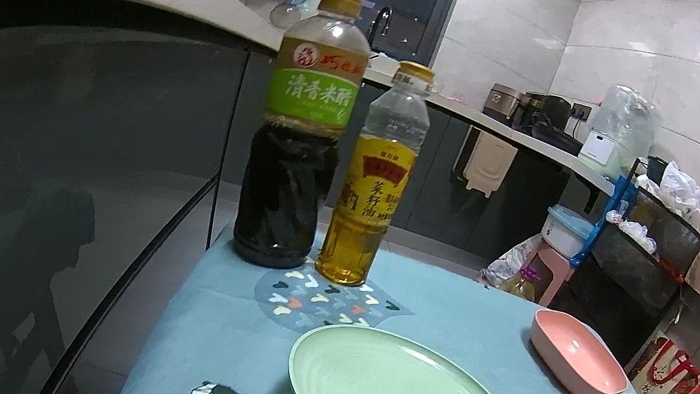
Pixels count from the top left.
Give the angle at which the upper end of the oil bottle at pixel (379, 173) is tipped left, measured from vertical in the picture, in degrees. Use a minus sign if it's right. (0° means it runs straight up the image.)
-20
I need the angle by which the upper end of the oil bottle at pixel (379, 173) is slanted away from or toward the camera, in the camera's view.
10 deg toward
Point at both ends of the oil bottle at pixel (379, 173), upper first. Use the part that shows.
(418, 64) and (338, 283)
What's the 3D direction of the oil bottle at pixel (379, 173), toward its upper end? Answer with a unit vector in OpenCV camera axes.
x=0.31, y=-0.92, z=-0.24
